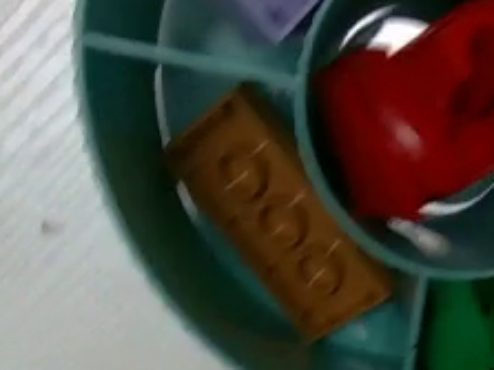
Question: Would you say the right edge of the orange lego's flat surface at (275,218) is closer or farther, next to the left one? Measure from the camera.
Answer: closer

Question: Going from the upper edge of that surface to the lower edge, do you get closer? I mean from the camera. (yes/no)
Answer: no

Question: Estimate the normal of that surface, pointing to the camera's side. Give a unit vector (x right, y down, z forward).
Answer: x=-0.34, y=0.27, z=-0.90

